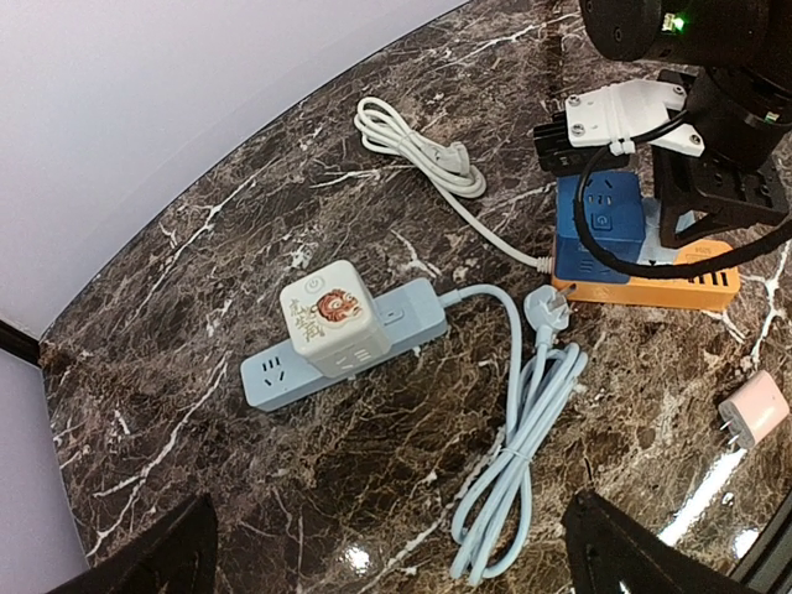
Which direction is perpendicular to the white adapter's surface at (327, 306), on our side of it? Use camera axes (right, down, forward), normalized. x=-0.22, y=-0.44, z=-0.87
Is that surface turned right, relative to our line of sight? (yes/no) No
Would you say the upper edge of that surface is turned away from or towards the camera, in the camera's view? Away
